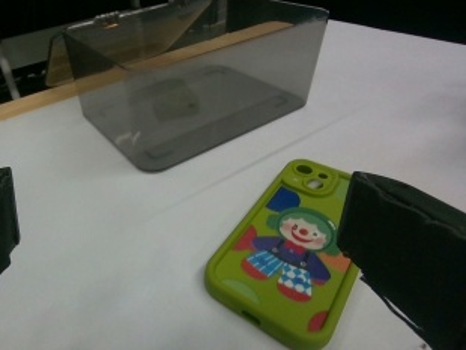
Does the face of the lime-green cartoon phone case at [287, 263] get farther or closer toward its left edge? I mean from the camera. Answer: closer
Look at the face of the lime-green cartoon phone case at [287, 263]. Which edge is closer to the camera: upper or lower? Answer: lower
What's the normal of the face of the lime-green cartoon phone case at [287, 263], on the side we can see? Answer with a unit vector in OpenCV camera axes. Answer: [0.08, -0.77, -0.64]
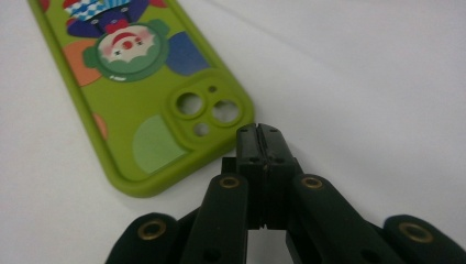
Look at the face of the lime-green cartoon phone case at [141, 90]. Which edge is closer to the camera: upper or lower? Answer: lower
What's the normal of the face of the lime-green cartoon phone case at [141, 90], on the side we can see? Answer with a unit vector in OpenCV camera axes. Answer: [0.01, -0.35, -0.94]
